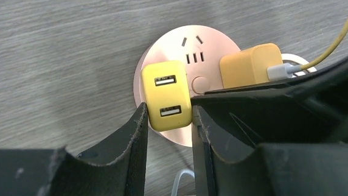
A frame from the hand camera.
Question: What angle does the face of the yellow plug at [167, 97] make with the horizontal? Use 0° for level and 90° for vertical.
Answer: 9 deg

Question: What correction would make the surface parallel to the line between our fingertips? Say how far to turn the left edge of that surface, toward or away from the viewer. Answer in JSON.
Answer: {"turn": "away", "degrees": 9}

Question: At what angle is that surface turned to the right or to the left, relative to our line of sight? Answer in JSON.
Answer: {"direction": "right", "degrees": 7}

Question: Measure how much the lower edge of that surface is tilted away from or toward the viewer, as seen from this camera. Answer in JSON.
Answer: {"direction": "away", "degrees": 1}

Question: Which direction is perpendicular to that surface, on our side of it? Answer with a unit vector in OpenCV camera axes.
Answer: [0.15, 0.02, -0.99]

